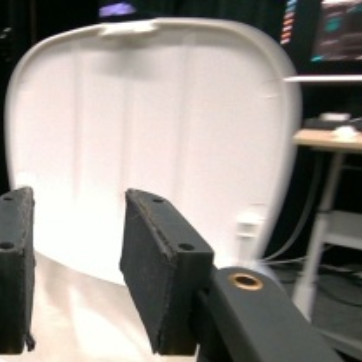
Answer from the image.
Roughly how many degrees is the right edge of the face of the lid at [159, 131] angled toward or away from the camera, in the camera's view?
toward the camera by 19°

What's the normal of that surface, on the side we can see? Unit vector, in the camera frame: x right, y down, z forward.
(-0.28, 0.21, -0.94)

